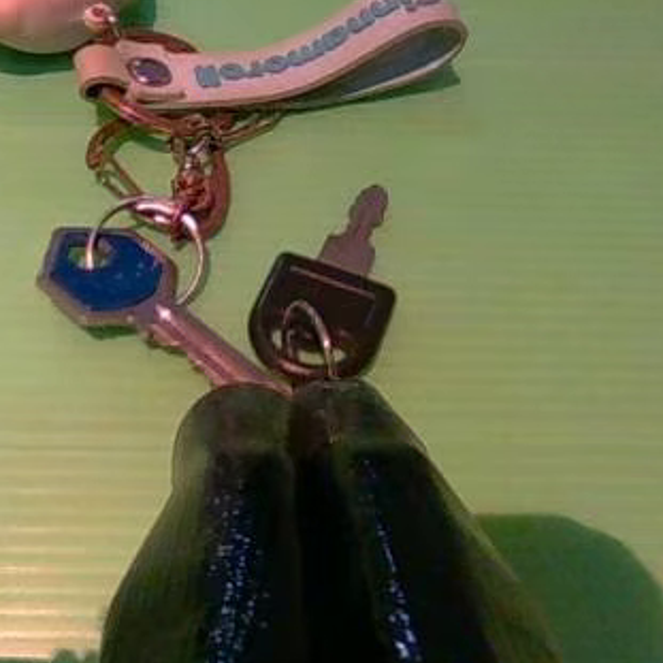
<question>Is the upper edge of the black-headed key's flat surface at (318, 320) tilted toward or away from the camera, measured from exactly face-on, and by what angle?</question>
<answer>30° away</answer>
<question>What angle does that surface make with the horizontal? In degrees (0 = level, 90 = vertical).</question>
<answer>4°</answer>
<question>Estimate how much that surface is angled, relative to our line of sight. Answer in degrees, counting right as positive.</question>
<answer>6</answer>
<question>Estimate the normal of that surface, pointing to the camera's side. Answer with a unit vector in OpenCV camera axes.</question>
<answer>x=0.10, y=-0.49, z=-0.87</answer>
